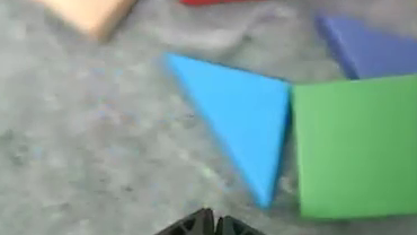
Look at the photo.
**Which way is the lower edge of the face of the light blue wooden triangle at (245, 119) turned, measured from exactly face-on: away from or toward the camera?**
Toward the camera.

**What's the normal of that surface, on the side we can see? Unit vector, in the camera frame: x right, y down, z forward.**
x=0.01, y=-0.15, z=-0.99

